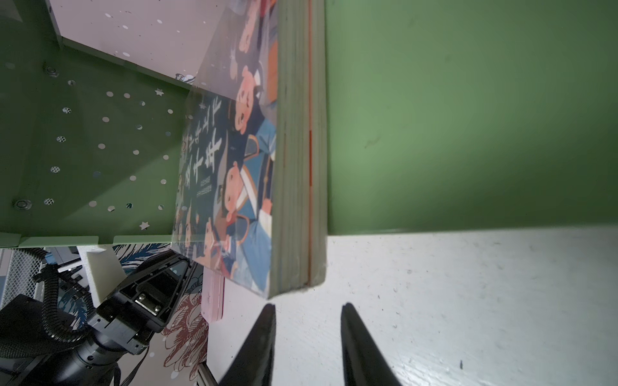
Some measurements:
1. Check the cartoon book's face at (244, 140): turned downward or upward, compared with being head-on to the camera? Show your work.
Normal (right, down, forward): (-0.78, -0.10, -0.61)
Result: Up.
